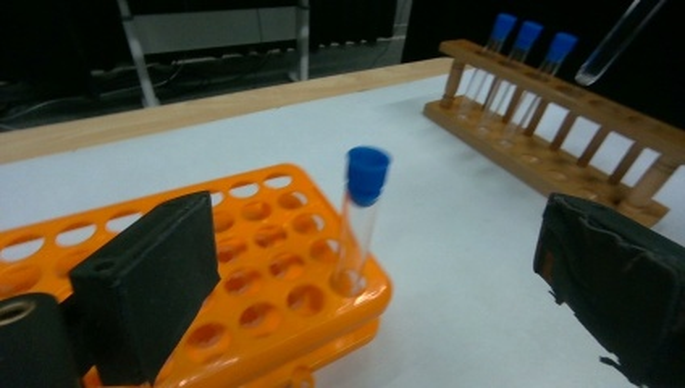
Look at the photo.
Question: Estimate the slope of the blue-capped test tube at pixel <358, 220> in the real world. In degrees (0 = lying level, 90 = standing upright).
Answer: 89 degrees.

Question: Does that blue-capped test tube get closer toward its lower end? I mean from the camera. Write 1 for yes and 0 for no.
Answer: 0

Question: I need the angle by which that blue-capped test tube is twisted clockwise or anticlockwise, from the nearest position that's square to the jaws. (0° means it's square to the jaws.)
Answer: Clockwise by 6 degrees.

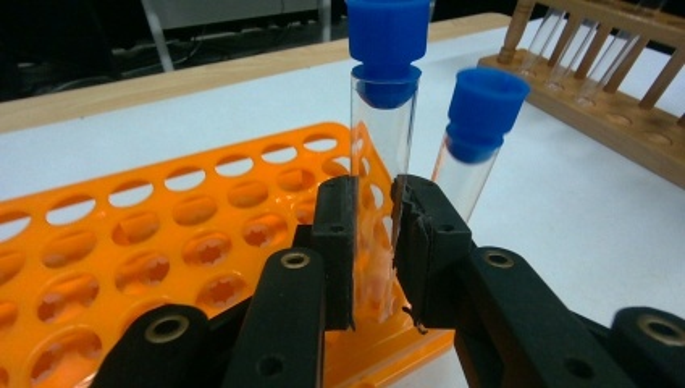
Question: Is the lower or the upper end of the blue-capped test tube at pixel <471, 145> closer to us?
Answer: Upper.

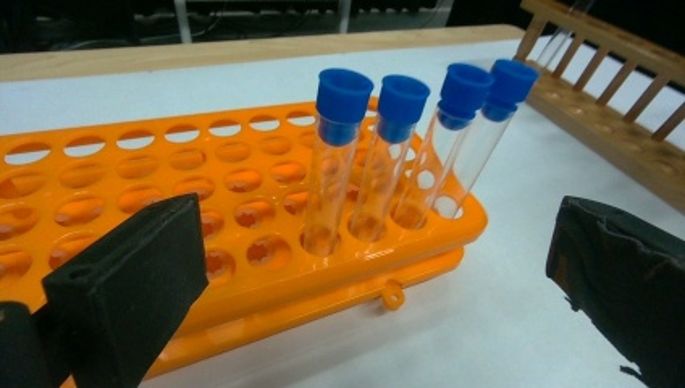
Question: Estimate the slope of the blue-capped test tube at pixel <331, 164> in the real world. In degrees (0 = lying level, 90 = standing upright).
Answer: 89 degrees.

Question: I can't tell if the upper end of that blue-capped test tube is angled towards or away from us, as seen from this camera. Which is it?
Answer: Towards.

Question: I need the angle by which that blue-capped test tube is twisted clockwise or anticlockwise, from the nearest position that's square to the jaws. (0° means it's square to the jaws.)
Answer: Clockwise by 10 degrees.

